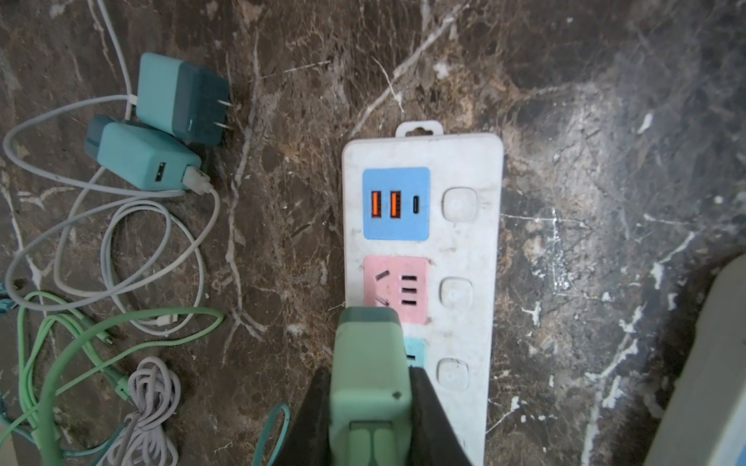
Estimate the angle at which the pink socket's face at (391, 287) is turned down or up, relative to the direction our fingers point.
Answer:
17 deg up
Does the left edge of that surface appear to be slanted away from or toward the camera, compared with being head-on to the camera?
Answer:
away from the camera
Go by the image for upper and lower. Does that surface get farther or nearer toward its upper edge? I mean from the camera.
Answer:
nearer
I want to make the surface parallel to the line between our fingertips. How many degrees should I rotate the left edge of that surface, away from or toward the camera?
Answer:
turn it 13 deg toward the camera
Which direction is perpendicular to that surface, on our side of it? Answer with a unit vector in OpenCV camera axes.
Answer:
[-0.20, 0.15, -0.97]
